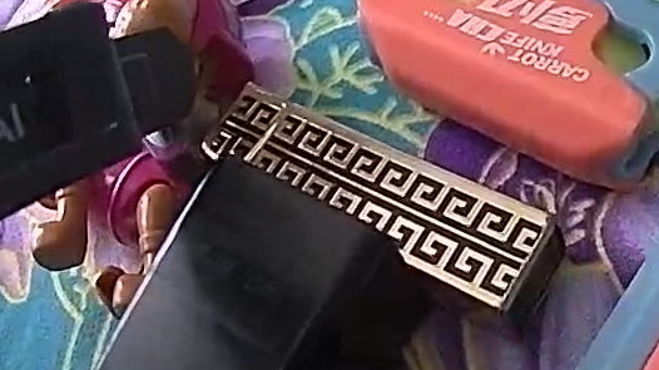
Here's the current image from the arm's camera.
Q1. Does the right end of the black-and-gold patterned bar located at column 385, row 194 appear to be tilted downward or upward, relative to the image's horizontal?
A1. downward

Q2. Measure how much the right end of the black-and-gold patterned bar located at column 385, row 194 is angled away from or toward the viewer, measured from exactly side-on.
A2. 34 degrees toward the viewer

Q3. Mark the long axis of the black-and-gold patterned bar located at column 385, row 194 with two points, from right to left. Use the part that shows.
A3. column 549, row 277 and column 225, row 106

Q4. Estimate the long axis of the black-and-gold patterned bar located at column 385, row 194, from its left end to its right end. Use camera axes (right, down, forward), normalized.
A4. [0.72, 0.38, -0.58]

